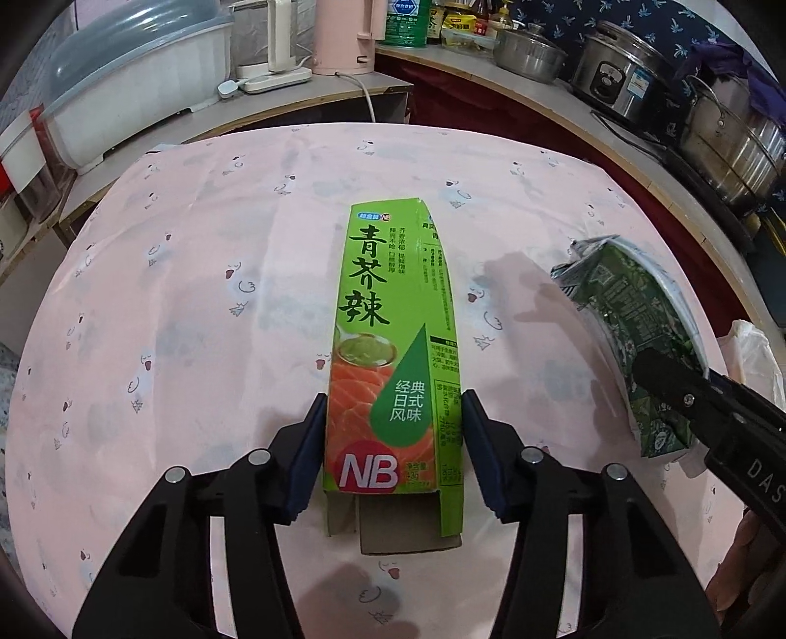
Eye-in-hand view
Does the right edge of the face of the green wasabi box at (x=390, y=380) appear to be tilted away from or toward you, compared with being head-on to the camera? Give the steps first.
Normal (right, down, forward): x=0.19, y=-0.55, z=-0.82
Result: away

